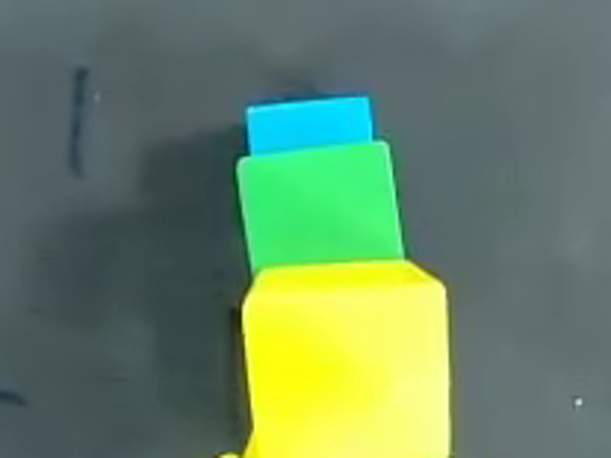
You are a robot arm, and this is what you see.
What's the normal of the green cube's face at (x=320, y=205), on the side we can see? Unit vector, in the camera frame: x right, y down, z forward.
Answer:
[0.01, 0.05, -1.00]
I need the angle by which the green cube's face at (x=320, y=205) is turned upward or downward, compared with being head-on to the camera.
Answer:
1° down
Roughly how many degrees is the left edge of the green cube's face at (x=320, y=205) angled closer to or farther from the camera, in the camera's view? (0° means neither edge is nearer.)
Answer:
2° closer
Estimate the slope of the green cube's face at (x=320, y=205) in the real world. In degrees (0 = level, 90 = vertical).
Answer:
1°
